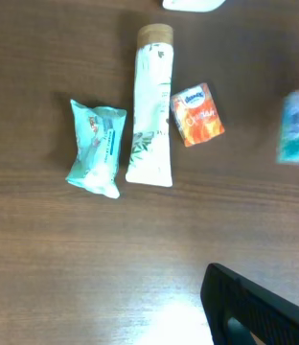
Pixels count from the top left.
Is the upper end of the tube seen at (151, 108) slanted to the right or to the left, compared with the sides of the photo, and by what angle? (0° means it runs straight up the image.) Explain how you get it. Ends: upper (156, 24); lower (146, 184)
Result: 4° right
